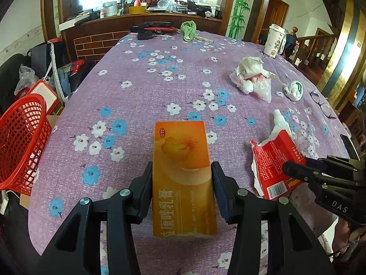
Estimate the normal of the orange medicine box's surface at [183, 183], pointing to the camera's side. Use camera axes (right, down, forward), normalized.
x=0.08, y=-0.56, z=-0.83
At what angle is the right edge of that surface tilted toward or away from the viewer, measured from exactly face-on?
5 degrees away
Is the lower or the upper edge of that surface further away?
Upper
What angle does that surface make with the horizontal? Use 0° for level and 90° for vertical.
3 degrees
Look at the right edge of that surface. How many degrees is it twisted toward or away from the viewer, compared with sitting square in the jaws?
4 degrees away
